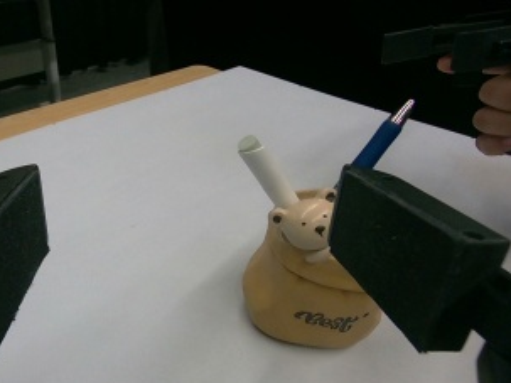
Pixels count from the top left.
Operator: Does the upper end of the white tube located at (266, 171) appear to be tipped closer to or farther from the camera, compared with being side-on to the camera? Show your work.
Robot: Ends: upper (243, 138); lower (289, 205)
Axis, lower to upper (right, down, forward): x=-0.46, y=-0.64, z=-0.62
Result: Closer
